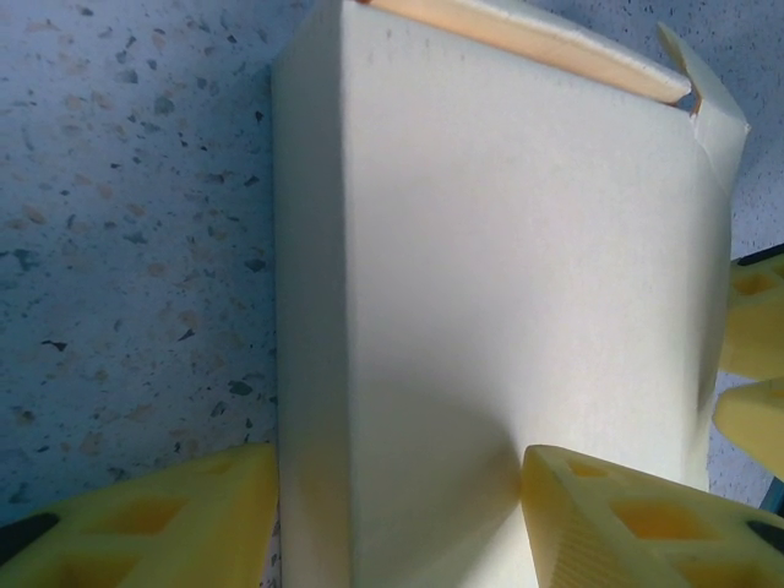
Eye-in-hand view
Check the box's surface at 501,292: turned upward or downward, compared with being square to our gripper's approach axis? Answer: up
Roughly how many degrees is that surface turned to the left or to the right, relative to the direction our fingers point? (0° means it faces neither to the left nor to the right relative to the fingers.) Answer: 38° right
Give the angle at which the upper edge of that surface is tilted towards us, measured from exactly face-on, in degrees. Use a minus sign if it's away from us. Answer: 4
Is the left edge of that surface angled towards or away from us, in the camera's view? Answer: towards
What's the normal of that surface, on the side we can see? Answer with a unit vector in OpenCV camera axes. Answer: x=0.56, y=0.05, z=-0.82
